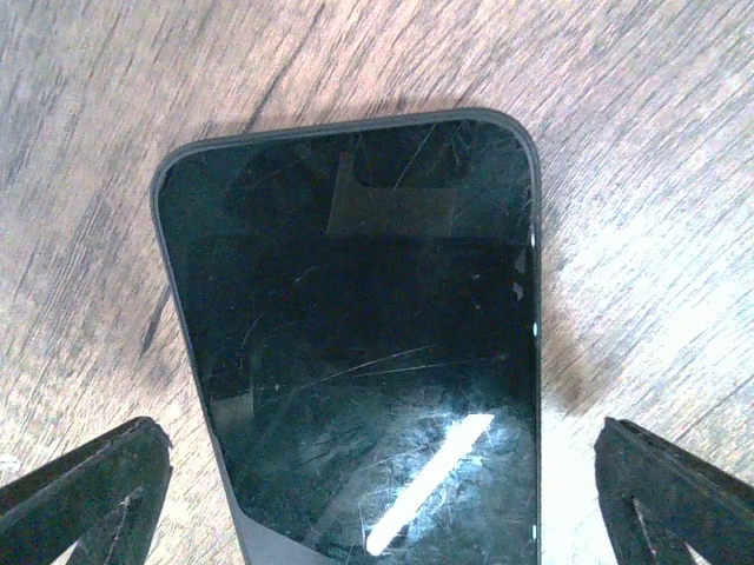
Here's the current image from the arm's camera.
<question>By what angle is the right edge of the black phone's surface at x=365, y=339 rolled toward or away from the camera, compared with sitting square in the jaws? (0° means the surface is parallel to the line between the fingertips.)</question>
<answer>toward by 2°</answer>
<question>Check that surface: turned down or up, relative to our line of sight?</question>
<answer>down</answer>
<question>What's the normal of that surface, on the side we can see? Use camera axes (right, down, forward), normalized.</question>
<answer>(-0.05, 0.32, -0.95)</answer>
